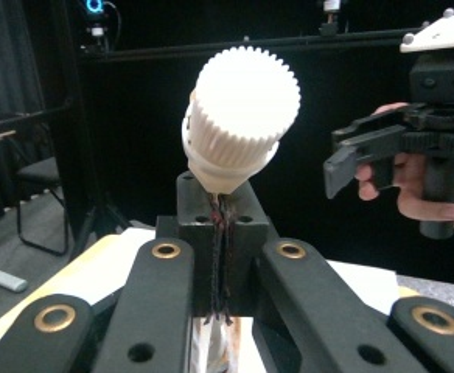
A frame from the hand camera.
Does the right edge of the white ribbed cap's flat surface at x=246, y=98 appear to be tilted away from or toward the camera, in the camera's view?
Away
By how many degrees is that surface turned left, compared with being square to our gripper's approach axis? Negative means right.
2
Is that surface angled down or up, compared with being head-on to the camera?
Up
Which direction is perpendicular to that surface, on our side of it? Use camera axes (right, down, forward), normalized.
x=0.12, y=-0.14, z=-0.98
